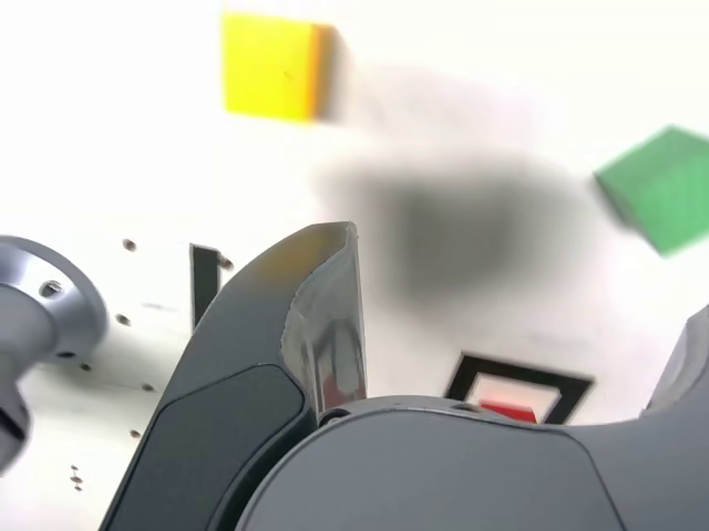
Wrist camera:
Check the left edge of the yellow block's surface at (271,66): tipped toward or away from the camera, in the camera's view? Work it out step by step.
Normal (right, down, forward): x=-0.08, y=0.54, z=-0.84
Result: Away from the camera.

